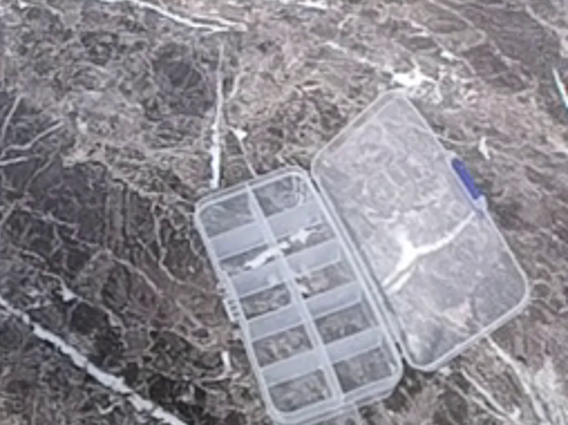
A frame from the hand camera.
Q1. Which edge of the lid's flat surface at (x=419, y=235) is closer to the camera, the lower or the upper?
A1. Lower

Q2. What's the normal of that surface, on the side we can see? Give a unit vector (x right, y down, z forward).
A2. x=-0.05, y=-0.61, z=-0.79

